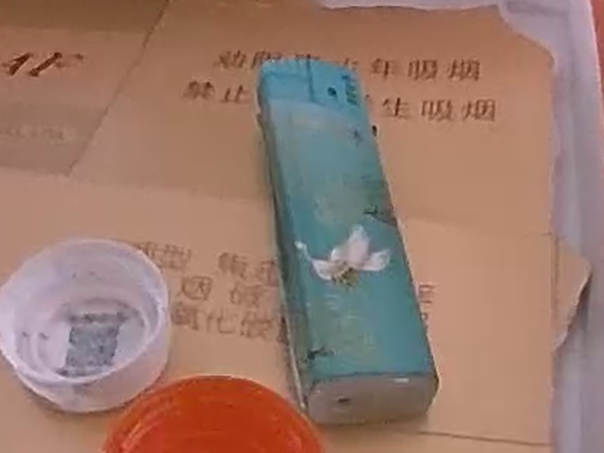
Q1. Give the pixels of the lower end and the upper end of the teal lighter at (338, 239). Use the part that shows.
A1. (365, 425) and (308, 53)

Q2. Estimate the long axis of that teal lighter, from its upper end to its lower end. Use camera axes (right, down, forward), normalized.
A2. (0.09, 0.75, -0.65)

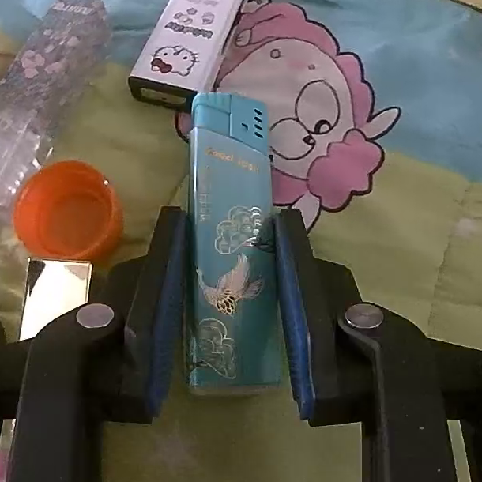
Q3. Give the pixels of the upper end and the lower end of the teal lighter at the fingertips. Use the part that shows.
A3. (227, 92) and (237, 394)

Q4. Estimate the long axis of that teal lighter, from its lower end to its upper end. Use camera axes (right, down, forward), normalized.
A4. (-0.04, -0.96, 0.26)

